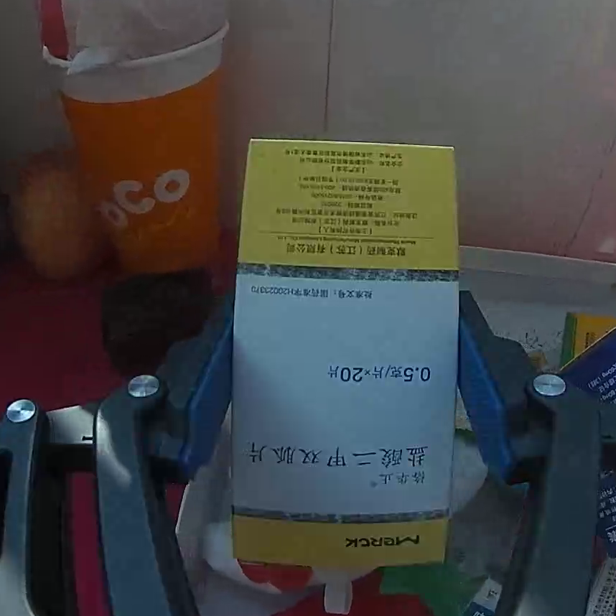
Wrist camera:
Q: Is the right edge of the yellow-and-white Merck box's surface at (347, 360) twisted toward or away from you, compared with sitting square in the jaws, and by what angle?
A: 2 degrees away from me.
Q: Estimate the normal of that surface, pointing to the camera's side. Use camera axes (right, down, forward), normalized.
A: [-0.04, -0.02, -1.00]
